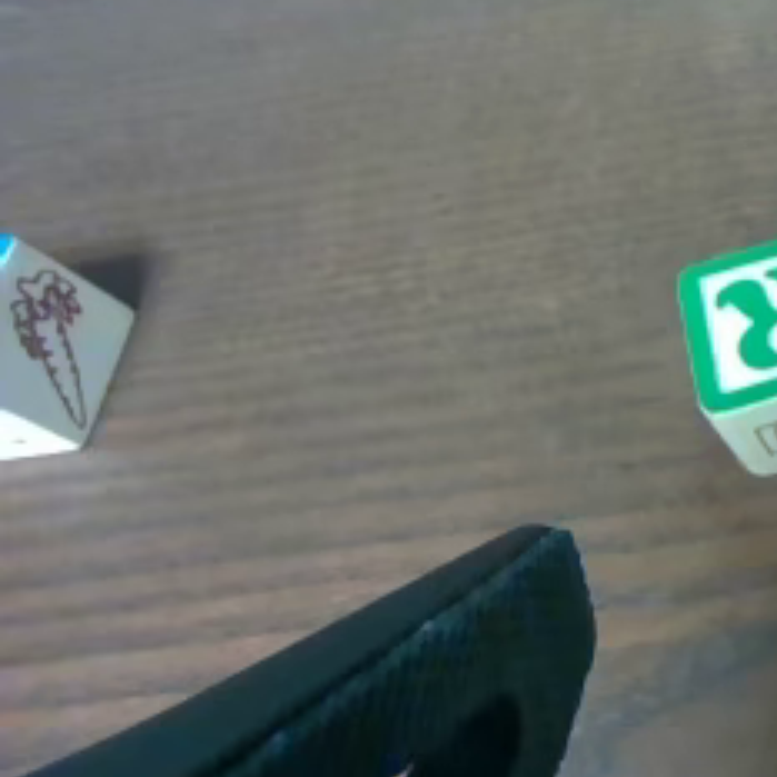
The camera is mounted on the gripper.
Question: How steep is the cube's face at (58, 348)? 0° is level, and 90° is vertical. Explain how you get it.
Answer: Normal (right, down, forward): x=0.87, y=-0.10, z=-0.49
Up: x=-0.48, y=-0.42, z=-0.77
Result: 90°.

